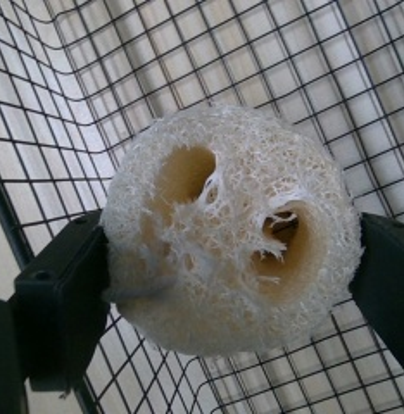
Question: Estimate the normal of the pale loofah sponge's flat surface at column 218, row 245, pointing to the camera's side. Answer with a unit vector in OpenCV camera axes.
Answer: x=-0.01, y=-0.09, z=-1.00

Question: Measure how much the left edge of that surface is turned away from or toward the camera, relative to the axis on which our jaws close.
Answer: Away by 2 deg.

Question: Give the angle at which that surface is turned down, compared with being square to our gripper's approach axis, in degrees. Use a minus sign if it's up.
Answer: -22

